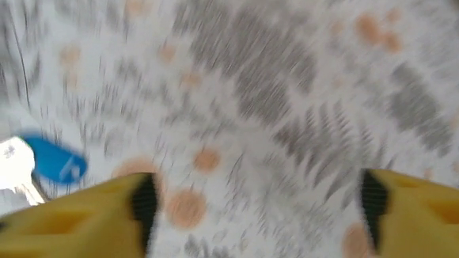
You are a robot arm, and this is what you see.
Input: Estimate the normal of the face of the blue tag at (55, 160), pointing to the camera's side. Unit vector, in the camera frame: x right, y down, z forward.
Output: x=0.40, y=-0.08, z=-0.91
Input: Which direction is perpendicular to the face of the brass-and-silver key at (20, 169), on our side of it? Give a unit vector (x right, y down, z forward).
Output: x=0.37, y=-0.07, z=-0.93
